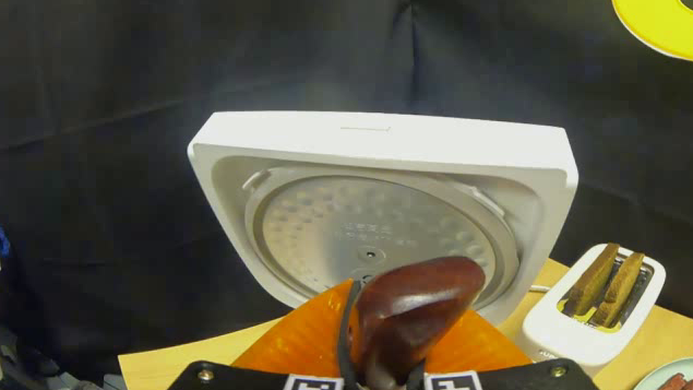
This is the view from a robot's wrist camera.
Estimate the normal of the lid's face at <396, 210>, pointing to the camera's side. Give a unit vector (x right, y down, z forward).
(-0.29, 0.60, -0.75)

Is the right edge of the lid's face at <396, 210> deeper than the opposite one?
No.

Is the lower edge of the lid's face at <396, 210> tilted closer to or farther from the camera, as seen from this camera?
Farther from the camera.

